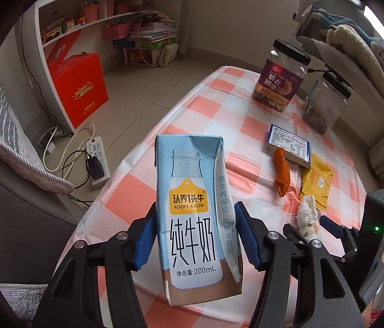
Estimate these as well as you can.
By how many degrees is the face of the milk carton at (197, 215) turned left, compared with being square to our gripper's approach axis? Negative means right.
-14
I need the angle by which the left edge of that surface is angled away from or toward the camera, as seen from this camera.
12° toward the camera
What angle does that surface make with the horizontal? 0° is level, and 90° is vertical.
8°
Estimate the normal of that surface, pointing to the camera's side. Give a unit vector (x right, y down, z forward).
(0.17, -0.42, -0.89)
